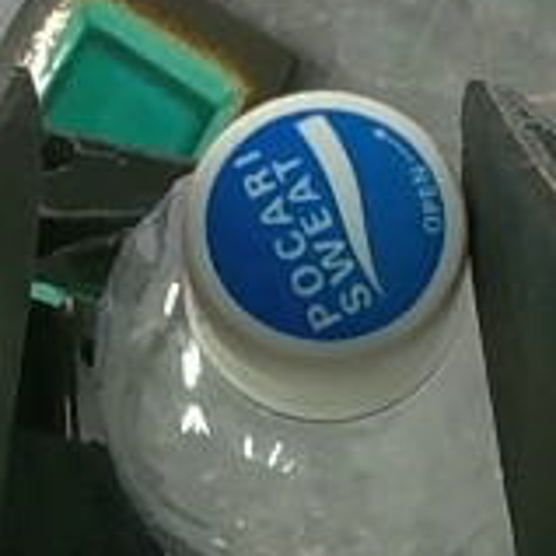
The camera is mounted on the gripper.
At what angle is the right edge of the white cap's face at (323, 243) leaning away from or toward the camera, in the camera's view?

toward the camera by 1 degree

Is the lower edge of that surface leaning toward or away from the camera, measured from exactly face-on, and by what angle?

toward the camera by 6 degrees

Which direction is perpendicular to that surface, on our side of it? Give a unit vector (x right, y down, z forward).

[-0.05, -0.08, -1.00]

